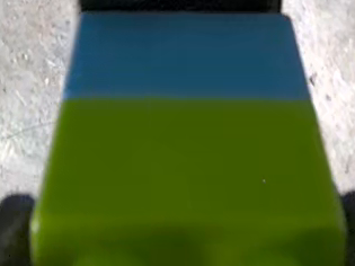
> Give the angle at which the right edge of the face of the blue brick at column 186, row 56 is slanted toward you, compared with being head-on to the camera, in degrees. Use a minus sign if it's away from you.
-1
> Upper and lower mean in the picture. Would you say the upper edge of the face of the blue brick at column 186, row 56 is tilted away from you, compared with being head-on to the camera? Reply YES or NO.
YES
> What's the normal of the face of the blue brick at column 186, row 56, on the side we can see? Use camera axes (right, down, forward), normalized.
x=0.00, y=-0.79, z=-0.62
